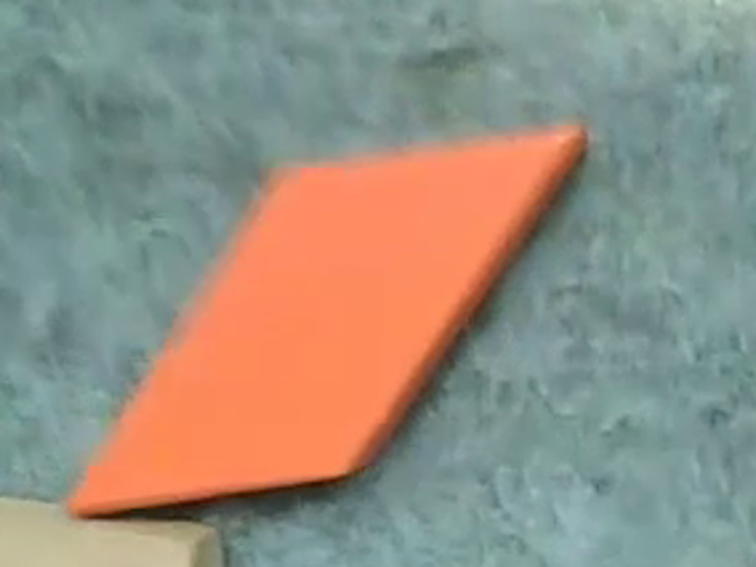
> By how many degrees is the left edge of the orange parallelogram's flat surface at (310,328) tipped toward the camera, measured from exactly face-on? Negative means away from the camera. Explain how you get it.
Normal (right, down, forward): x=-0.29, y=-0.03, z=-0.96
Result: -20
